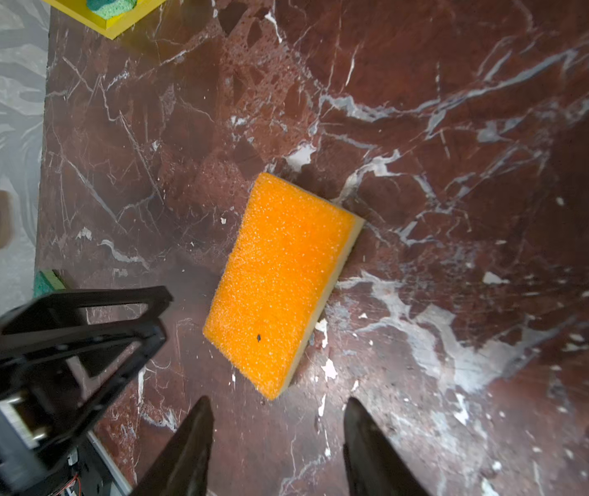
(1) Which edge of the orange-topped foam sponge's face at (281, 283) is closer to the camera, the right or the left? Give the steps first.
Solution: Normal (right, down, forward): (-0.54, -0.01, -0.84)
Result: right
